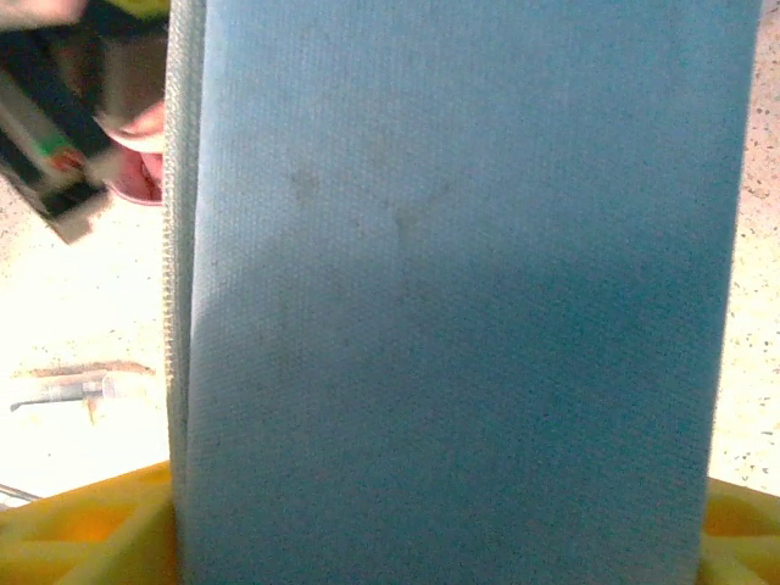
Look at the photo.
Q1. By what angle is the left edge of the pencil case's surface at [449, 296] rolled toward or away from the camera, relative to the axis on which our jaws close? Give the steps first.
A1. Normal (right, down, forward): [-0.09, 0.06, -0.99]
Line between the fingertips: [1.00, -0.01, -0.01]
Result: 4° away from the camera

